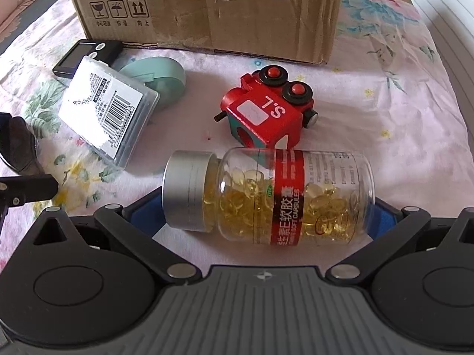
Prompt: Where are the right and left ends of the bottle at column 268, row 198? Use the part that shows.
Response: column 374, row 199 and column 162, row 189

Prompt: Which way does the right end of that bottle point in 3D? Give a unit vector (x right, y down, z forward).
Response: (0.99, 0.06, -0.13)

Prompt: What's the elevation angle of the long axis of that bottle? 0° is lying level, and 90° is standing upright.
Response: 1 deg

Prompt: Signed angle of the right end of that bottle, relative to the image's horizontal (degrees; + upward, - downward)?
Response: -3

